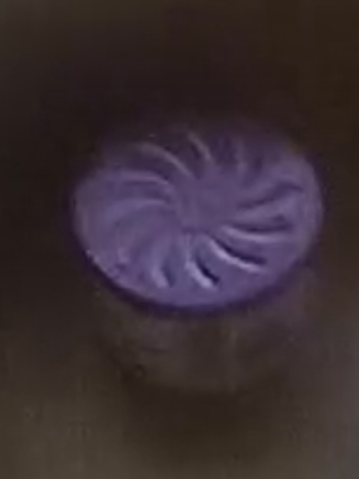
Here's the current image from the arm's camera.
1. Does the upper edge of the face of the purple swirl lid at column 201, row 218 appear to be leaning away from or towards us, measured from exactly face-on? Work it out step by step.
Normal (right, down, forward): (0.00, -0.53, -0.85)
Result: Away
